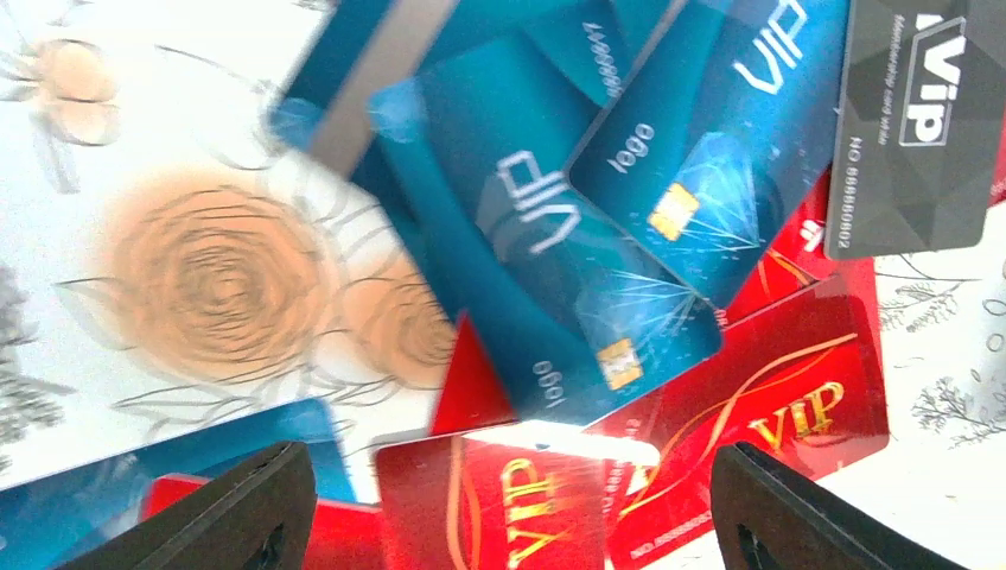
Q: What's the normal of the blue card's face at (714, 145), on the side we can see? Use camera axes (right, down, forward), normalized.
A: x=0.24, y=0.19, z=-0.95
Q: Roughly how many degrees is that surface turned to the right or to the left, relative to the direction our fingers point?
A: 16° right
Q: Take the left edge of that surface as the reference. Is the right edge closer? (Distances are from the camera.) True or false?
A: false
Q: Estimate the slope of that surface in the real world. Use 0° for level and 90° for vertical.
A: 1°
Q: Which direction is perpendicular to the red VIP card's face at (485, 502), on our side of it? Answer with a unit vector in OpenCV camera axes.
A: x=0.22, y=0.18, z=-0.96
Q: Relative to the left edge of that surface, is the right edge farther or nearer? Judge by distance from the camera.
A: farther
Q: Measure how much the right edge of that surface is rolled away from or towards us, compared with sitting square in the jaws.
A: 14° away
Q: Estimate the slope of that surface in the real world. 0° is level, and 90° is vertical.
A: 1°
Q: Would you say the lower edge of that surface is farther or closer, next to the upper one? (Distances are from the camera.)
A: farther
